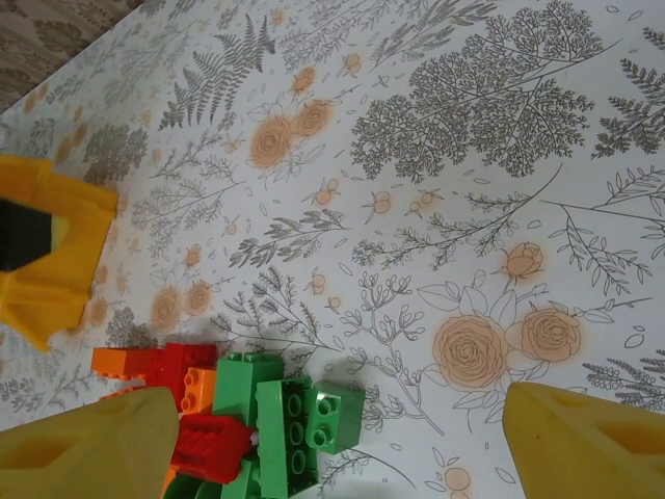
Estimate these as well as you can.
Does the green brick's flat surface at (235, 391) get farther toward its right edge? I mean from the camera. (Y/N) N
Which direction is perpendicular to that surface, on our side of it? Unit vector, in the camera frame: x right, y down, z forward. [-0.52, -0.21, -0.83]
